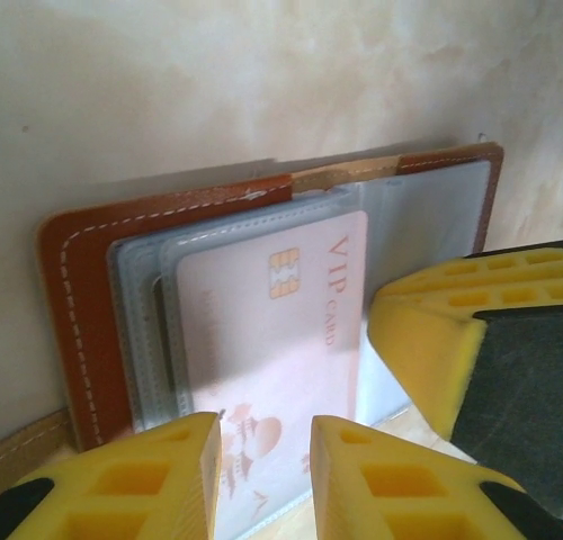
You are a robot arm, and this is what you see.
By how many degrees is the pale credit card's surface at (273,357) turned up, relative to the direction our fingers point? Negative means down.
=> 5
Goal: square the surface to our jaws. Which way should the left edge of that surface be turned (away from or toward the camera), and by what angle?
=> Turn it away from the camera by 37 degrees
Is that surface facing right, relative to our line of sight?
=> Yes
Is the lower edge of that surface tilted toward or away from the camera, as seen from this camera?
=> Away
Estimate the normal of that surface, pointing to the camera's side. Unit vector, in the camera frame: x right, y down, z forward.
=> (0.62, 0.29, -0.73)
